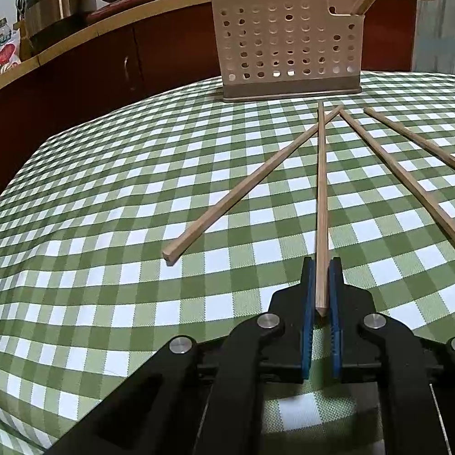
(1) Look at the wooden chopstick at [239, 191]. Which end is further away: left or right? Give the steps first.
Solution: Ends: right [319, 126]; left [164, 260]
Axis, left to right (right, down, forward): (0.65, -0.62, 0.43)
Result: right
